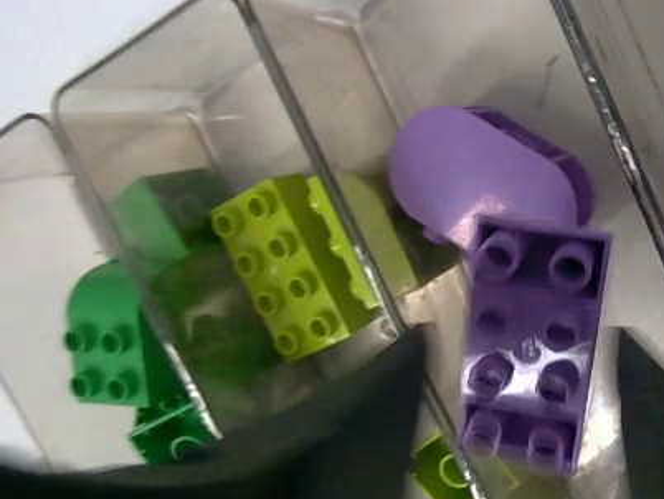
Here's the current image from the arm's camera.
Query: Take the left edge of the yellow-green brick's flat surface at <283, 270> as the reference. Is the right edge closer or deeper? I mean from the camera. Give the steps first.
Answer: Normal (right, down, forward): (-0.47, 0.18, -0.86)
Result: closer
